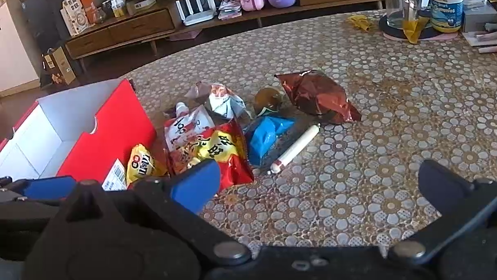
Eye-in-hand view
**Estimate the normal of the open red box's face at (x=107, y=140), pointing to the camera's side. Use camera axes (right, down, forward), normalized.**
[0.94, -0.08, -0.34]

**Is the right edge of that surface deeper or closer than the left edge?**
Deeper.

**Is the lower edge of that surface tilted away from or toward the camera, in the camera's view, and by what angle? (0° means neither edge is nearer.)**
4 degrees toward the camera.

